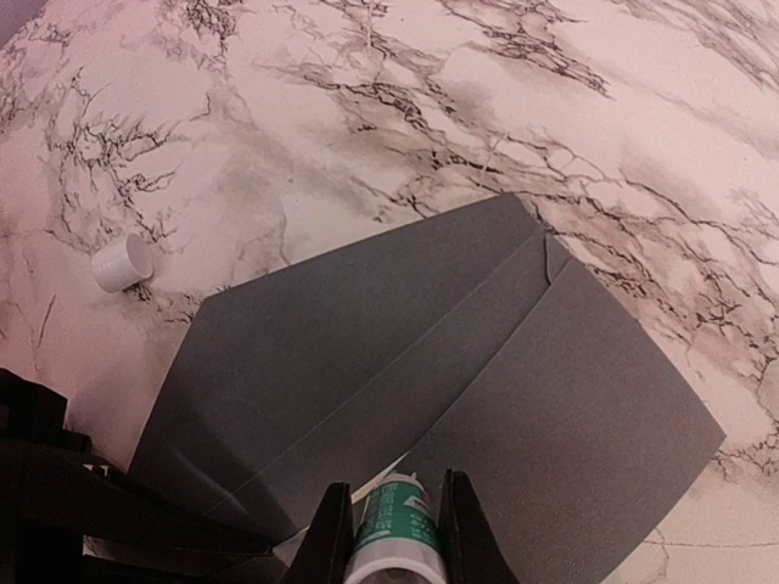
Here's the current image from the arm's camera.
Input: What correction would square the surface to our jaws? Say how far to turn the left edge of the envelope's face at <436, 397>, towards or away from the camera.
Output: Turn it 7° towards the camera
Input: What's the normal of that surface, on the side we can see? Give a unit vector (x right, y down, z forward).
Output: x=-0.10, y=-0.29, z=-0.95
